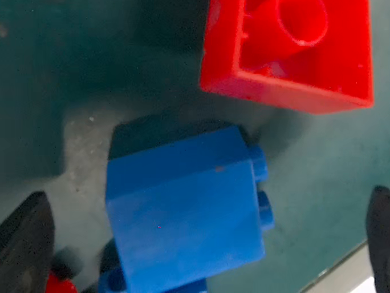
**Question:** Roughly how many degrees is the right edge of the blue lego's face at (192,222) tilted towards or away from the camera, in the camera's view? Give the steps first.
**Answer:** Normal (right, down, forward): x=0.19, y=0.55, z=-0.82
Result: 14° away

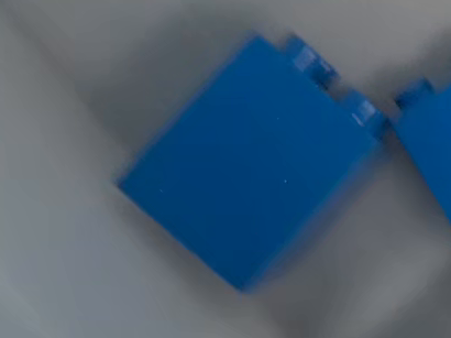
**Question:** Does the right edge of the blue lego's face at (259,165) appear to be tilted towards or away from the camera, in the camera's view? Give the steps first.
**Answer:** Normal (right, down, forward): x=-0.30, y=-0.03, z=-0.95
Result: Towards

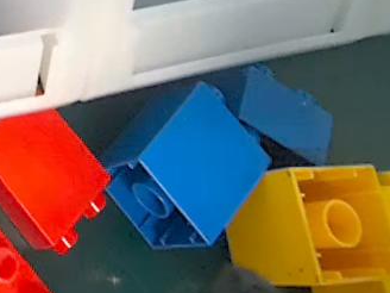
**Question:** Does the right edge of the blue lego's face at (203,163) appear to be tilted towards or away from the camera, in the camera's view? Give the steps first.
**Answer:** Normal (right, down, forward): x=0.55, y=-0.11, z=-0.83
Result: Away

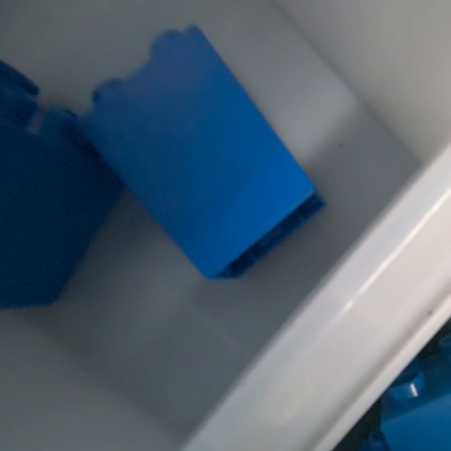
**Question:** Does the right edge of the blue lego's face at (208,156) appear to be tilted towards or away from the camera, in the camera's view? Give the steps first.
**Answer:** Normal (right, down, forward): x=-0.41, y=-0.08, z=-0.91
Result: Towards

